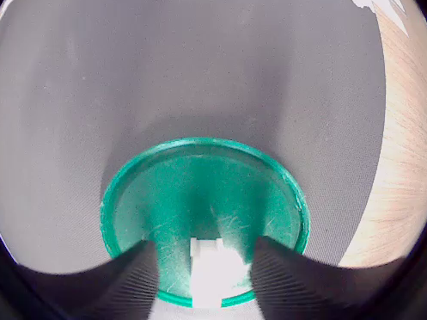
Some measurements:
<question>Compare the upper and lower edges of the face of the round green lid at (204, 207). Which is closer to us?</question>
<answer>Upper.</answer>
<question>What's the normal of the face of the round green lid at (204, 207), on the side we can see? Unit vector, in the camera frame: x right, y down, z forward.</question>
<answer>(0.01, 0.12, -0.99)</answer>
